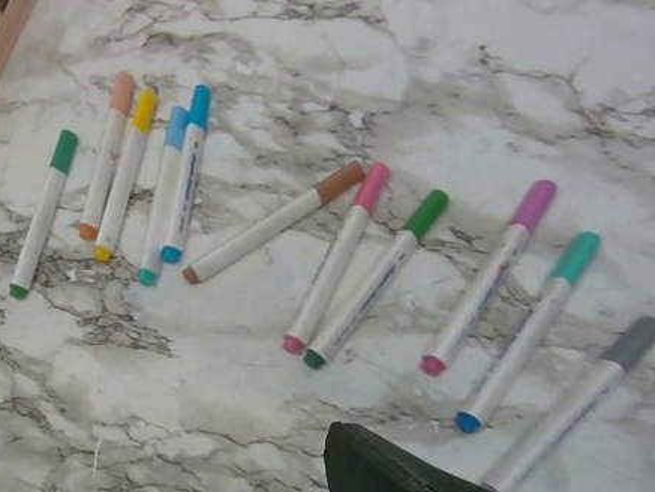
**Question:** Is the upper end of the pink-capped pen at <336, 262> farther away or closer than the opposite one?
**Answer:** Farther away

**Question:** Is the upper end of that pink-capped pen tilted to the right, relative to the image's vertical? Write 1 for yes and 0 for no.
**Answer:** 1

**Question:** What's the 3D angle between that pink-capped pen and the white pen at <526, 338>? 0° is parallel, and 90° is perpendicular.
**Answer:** 8°

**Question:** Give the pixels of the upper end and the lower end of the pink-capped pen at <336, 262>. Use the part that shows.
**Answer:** <383, 164> and <291, 353>

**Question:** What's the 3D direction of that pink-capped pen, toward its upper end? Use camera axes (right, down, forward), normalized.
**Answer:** x=0.40, y=-0.84, z=0.37

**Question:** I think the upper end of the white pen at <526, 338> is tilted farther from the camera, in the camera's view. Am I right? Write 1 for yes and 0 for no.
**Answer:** 1

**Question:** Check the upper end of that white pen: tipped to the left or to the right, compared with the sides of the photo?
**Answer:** Right

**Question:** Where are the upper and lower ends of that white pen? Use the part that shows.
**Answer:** <594, 233> and <465, 433>

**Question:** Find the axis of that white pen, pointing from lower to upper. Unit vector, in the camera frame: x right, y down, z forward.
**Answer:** x=0.52, y=-0.78, z=0.35

